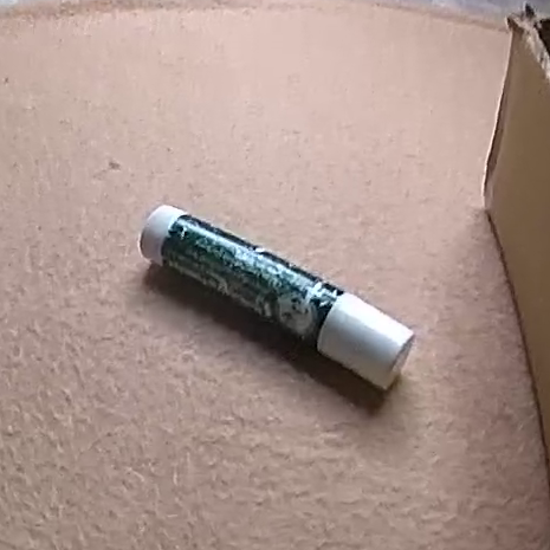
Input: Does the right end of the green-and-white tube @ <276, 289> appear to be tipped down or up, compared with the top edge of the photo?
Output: Down
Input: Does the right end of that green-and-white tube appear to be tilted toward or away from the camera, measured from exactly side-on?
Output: Toward the camera
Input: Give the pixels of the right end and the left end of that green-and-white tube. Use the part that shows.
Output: <402, 365> and <144, 224>
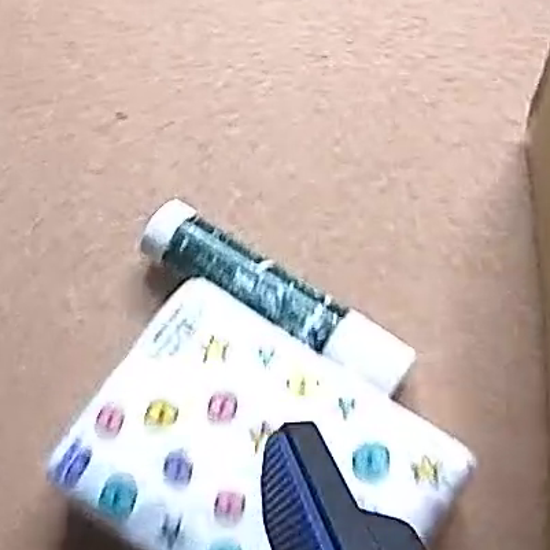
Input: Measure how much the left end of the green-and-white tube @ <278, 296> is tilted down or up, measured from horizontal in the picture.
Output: 31 degrees up
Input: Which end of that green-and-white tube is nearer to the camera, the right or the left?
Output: The right end
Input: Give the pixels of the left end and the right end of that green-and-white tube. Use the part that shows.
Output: <149, 219> and <407, 373>
